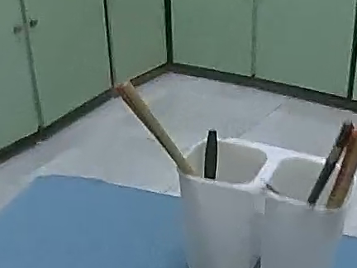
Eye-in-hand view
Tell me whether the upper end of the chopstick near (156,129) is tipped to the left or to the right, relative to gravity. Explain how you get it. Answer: Ends: upper (119,82); lower (193,177)
Axis, lower to upper (right, down, forward): x=-0.50, y=-0.68, z=-0.54
Up: x=-0.04, y=-0.90, z=-0.43
Result: left
